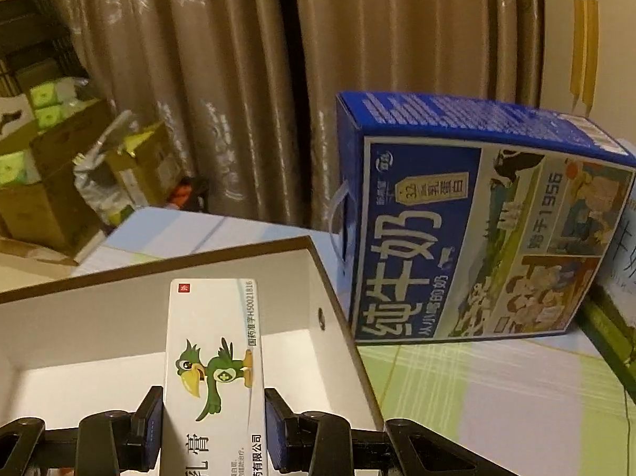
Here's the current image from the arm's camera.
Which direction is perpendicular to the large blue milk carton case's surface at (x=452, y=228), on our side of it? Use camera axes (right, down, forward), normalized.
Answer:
x=0.06, y=0.59, z=-0.81
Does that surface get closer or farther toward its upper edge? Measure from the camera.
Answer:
closer
